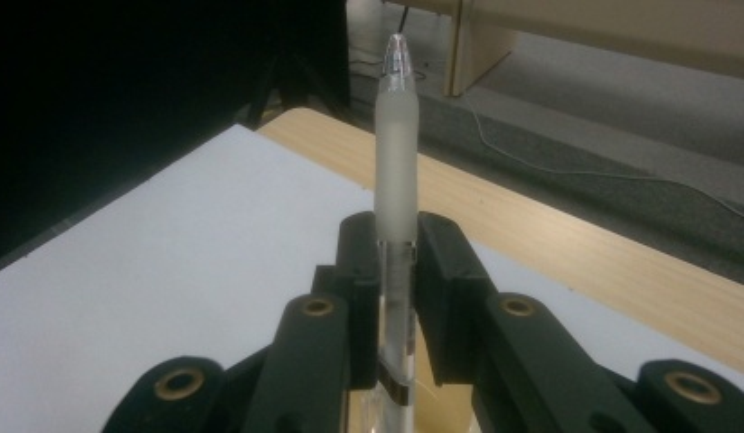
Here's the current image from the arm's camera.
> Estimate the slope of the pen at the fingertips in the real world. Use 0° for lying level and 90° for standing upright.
42 deg
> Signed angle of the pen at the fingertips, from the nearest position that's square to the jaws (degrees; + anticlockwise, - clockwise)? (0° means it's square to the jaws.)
1
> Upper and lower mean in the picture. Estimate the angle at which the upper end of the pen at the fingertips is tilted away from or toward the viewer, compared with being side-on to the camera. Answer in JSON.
{"direction": "toward", "degrees": 2}
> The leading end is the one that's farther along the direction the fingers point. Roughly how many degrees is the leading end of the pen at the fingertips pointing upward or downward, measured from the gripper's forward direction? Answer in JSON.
{"direction": "up", "degrees": 73}
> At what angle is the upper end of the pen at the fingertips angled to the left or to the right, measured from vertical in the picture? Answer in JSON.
{"direction": "left", "degrees": 1}
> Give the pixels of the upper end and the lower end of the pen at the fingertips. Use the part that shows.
[395, 35] and [399, 432]
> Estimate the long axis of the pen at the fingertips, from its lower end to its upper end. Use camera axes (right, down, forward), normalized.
x=-0.01, y=-1.00, z=0.01
